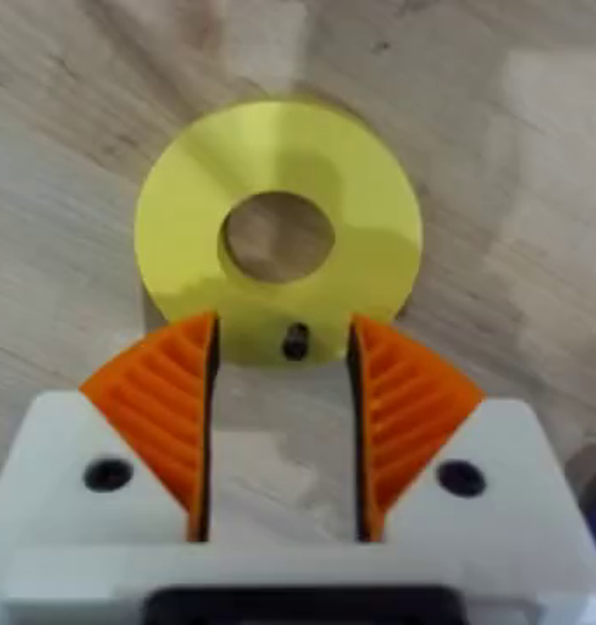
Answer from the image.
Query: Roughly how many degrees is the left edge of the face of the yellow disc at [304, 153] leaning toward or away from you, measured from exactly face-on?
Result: 0 degrees
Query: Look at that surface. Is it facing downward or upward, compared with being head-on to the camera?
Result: Down
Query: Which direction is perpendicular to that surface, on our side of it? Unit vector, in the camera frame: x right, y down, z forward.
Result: (-0.01, 0.45, -0.89)
